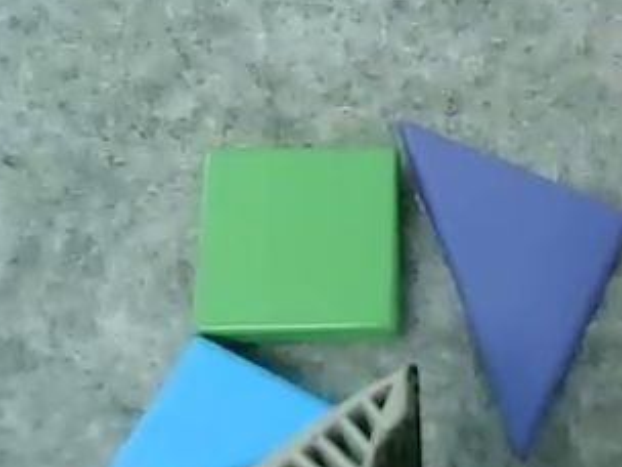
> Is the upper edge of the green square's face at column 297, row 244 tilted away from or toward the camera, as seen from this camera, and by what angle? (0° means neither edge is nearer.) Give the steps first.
Normal (right, down, forward): x=-0.16, y=-0.40, z=-0.90
Result: 23° away
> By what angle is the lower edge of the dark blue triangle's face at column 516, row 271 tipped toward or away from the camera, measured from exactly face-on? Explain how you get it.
Normal (right, down, forward): x=-0.20, y=-0.39, z=-0.90
Result: 21° toward
